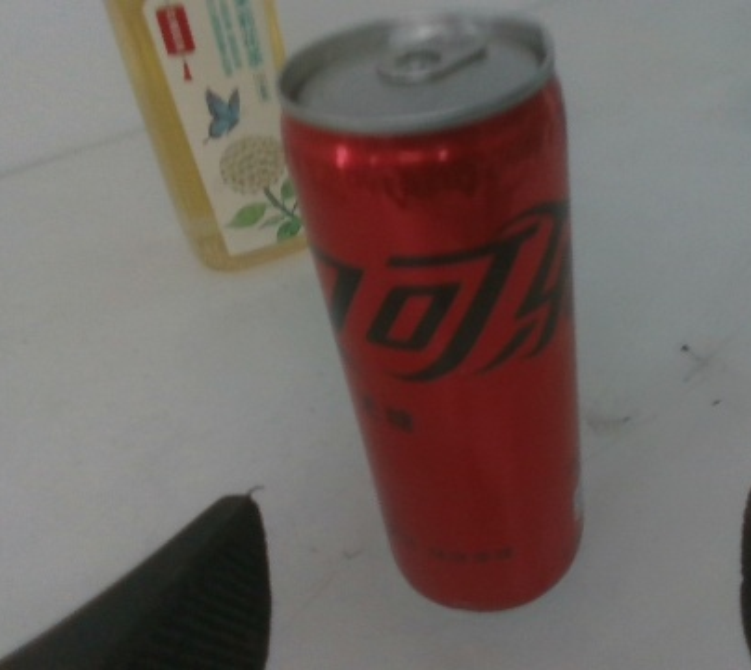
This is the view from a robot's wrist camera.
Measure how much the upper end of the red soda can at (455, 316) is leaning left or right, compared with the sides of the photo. 5 deg left
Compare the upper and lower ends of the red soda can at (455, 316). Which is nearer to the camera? the upper end
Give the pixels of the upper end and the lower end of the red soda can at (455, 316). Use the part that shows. (426, 15) and (484, 610)
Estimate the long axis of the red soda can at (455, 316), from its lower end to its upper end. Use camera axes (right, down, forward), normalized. [-0.13, -0.82, -0.55]
